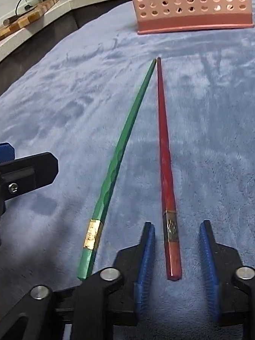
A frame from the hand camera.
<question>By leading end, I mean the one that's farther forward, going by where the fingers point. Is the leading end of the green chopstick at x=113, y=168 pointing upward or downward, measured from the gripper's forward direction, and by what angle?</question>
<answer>up by 41 degrees</answer>
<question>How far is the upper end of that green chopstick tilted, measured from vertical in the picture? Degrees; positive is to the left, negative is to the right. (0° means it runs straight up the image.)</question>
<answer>-18</answer>
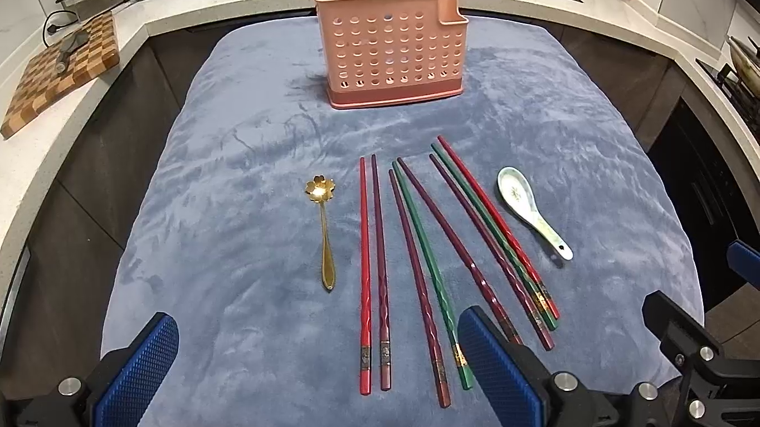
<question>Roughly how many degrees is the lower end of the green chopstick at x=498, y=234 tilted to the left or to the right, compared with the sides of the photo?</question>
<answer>right by 33 degrees</answer>
